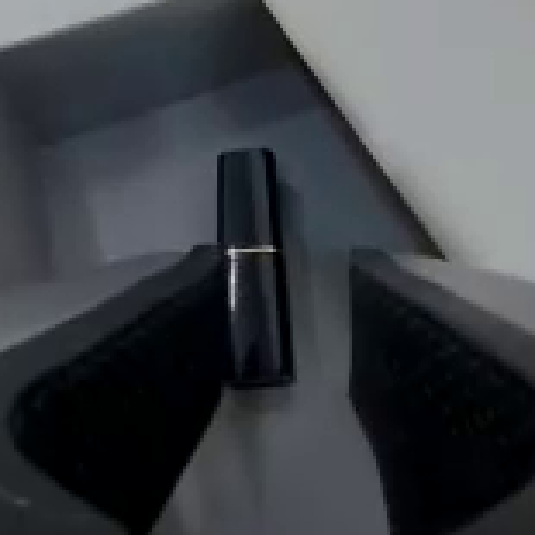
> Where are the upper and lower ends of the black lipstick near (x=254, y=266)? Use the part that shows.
(x=241, y=152) and (x=269, y=386)
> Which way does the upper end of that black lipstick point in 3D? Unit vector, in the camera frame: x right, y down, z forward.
x=-0.13, y=-0.94, z=0.32
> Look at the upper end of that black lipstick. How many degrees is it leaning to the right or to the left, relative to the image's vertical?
To the left by 7 degrees
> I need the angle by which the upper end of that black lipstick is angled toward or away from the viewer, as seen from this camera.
Away from the viewer by 20 degrees
